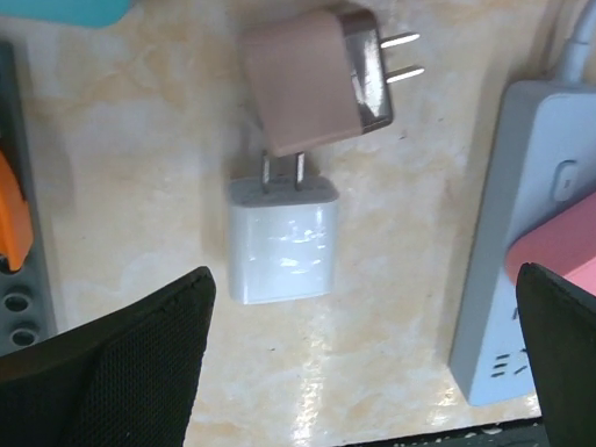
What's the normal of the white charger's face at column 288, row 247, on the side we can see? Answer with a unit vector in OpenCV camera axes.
(0.24, 0.46, -0.85)
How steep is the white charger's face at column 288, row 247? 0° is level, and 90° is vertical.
2°
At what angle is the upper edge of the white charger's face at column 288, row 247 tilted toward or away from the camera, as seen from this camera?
toward by 31°
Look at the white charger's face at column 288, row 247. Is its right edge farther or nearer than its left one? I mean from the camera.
farther
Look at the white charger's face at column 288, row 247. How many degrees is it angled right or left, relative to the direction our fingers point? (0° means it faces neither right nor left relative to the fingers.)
right by 22°
